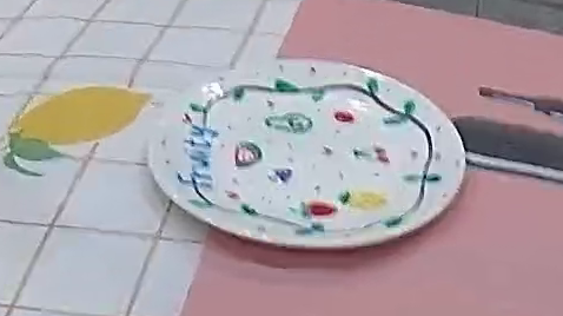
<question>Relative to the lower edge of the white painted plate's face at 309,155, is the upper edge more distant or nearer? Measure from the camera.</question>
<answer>more distant</answer>
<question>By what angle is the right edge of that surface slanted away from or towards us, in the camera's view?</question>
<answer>away from us by 6°</answer>
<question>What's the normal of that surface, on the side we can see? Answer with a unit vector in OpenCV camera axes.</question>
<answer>(0.04, -0.80, -0.60)</answer>
